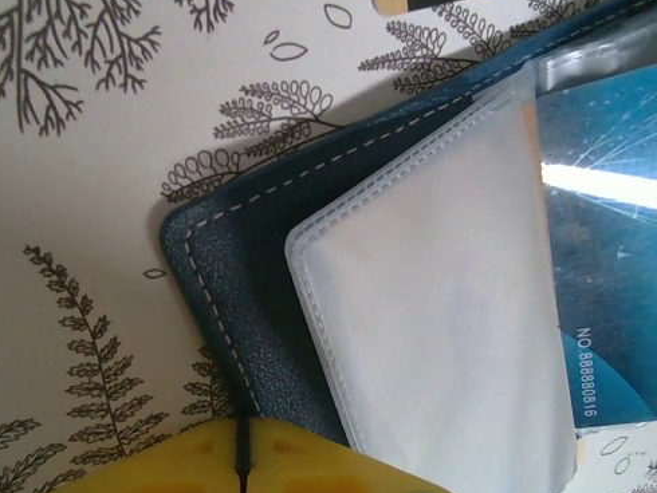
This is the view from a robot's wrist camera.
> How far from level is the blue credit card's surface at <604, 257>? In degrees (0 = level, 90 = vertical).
16°.
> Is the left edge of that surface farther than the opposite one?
No.
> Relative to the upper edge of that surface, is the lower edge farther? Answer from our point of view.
Yes.
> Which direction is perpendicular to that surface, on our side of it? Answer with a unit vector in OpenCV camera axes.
x=0.29, y=0.33, z=-0.90
